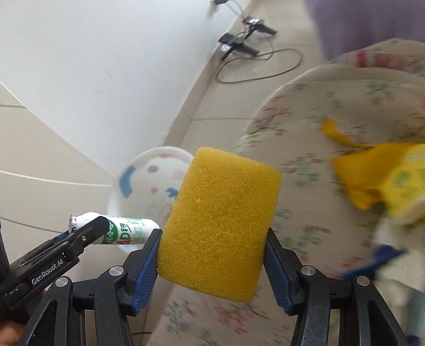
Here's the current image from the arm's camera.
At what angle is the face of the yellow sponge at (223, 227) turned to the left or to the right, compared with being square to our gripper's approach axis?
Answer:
2 degrees left
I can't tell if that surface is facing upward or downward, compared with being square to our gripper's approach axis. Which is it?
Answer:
up
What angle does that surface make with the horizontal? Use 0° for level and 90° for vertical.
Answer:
21 degrees
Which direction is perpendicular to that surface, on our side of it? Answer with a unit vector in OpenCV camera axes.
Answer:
[-0.03, -0.34, -0.94]
